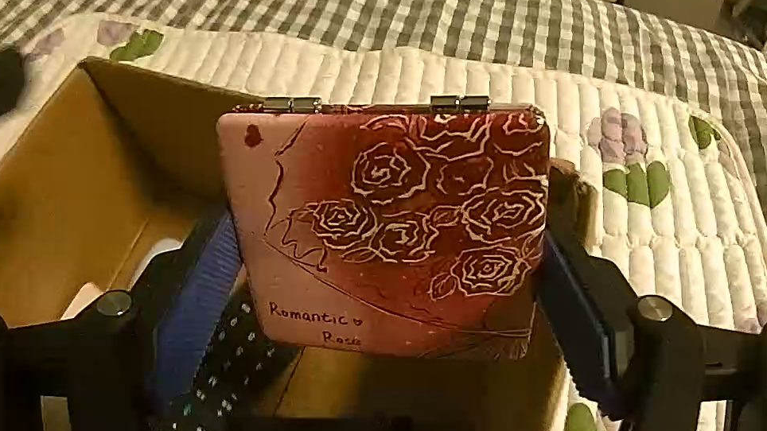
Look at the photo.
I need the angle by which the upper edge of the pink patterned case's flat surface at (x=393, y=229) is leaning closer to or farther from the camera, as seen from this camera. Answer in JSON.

{"direction": "closer", "degrees": 29}

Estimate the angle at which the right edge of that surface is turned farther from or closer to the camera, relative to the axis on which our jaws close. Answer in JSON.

{"direction": "closer", "degrees": 8}

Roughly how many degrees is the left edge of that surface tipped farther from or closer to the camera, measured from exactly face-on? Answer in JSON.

{"direction": "farther", "degrees": 7}

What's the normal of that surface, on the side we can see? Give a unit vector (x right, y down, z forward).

[-0.13, 0.45, -0.88]

